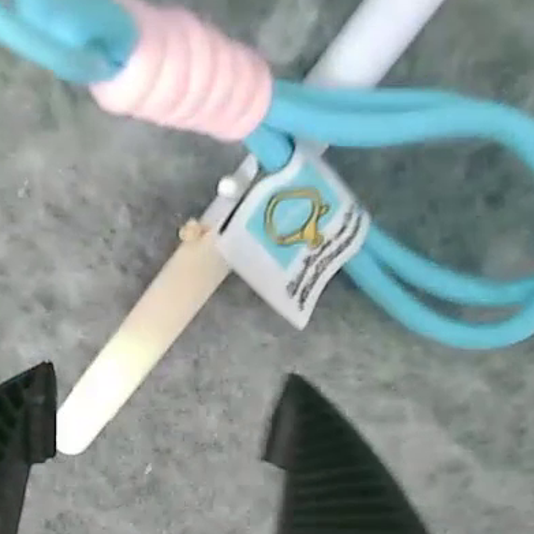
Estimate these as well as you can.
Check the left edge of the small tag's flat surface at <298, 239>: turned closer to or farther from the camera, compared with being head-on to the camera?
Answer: closer
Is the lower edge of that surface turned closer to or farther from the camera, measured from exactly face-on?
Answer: farther
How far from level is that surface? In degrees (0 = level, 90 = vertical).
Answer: 18 deg
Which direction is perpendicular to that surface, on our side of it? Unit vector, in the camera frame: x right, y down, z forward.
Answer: x=0.50, y=0.32, z=-0.81
